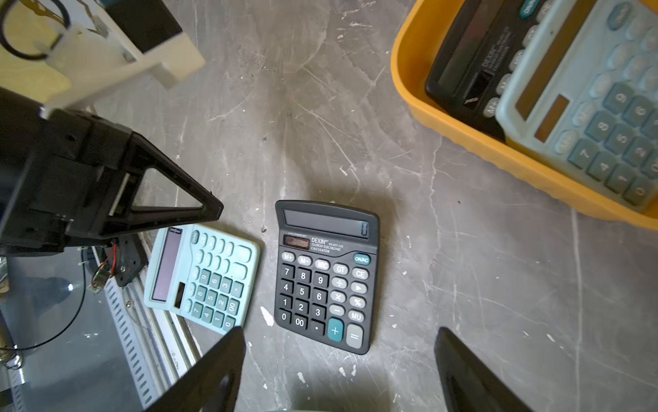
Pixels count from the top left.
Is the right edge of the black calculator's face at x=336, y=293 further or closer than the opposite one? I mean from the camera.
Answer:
closer
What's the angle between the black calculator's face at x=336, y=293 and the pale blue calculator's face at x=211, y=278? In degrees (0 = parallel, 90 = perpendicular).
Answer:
11 deg
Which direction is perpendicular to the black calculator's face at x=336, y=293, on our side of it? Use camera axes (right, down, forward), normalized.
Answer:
(-0.39, 0.03, -0.92)
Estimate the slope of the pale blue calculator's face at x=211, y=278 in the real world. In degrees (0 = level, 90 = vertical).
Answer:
8 deg
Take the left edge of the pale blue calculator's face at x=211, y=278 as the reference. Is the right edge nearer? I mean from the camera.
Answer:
yes
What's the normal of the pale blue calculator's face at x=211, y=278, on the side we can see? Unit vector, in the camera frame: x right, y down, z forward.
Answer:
(-0.24, -0.07, -0.97)
